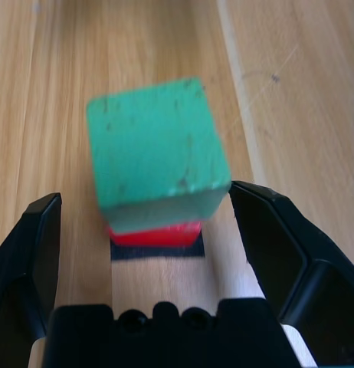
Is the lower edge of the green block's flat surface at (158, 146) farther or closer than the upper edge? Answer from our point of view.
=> Closer.
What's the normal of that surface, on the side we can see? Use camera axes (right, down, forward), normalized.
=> x=0.08, y=-0.36, z=-0.93
